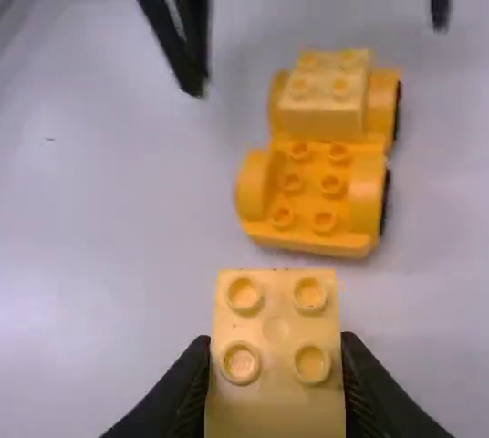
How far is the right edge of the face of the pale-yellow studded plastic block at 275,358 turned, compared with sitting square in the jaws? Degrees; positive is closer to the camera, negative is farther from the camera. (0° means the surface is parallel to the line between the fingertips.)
1
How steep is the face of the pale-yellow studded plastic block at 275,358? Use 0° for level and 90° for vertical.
11°.
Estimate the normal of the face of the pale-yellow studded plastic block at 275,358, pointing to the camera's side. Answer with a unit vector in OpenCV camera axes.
x=-0.12, y=-0.45, z=-0.89
